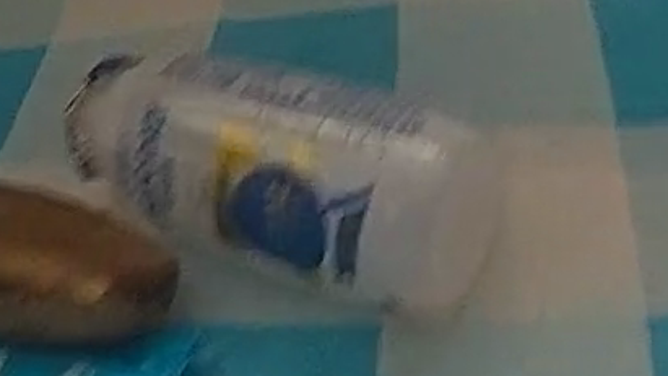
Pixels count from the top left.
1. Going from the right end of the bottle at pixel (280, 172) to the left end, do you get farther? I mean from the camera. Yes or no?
yes
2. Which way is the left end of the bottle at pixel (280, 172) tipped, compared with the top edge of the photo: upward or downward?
up
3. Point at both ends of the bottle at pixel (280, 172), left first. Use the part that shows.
(70, 102) and (488, 246)
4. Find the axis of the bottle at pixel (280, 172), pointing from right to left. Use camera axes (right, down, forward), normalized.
(-0.86, -0.29, 0.42)
